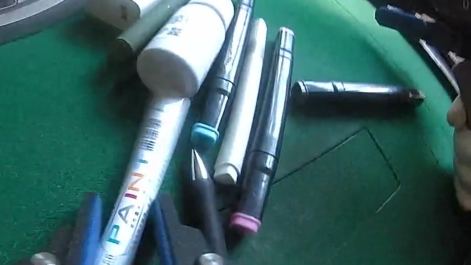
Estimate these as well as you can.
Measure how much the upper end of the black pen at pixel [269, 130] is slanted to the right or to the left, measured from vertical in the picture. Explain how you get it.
Ends: upper [286, 27]; lower [241, 231]
Result: 13 degrees right
